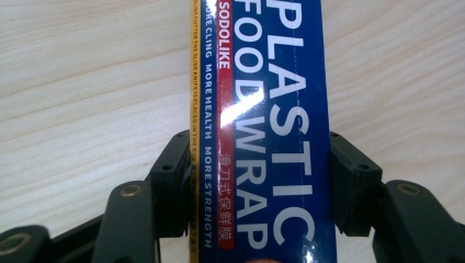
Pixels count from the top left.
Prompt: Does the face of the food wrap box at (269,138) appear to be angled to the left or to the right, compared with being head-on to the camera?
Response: To the right.

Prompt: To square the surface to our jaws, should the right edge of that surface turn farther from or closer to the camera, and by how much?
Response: Turn it 7 deg closer to the camera.

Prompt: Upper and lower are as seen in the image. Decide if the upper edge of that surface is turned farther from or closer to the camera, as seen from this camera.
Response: Farther from the camera.

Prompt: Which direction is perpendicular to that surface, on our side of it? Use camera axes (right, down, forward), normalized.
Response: [0.12, -0.18, -0.98]

